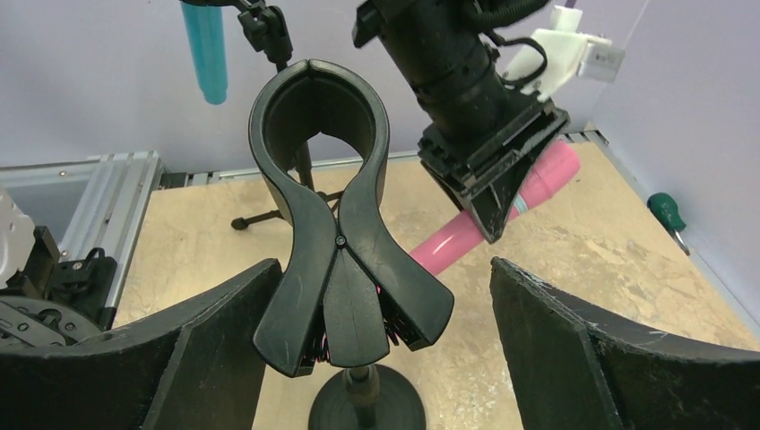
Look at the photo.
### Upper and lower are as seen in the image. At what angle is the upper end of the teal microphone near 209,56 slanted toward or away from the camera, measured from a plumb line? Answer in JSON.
{"direction": "toward", "degrees": 19}

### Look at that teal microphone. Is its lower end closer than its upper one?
No

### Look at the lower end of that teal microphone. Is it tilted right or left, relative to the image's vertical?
Right

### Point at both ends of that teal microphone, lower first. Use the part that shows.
216,104 and 201,3

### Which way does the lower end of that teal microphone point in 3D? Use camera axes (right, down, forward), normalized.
[-0.26, 0.43, 0.86]

